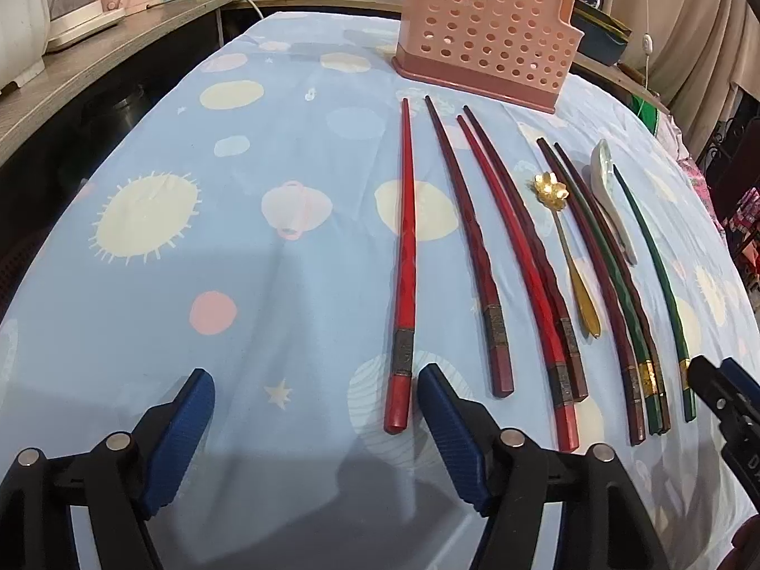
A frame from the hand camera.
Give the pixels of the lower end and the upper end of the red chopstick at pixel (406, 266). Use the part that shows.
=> (394, 434) and (404, 99)
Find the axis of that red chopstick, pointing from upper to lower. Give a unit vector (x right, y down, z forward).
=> [-0.08, 0.82, -0.56]
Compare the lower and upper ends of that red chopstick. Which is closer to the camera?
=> Lower
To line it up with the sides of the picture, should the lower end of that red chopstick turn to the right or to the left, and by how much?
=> Turn it 2 degrees right
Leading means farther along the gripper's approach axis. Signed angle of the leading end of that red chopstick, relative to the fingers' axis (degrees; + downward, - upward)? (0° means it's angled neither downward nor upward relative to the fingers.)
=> -40
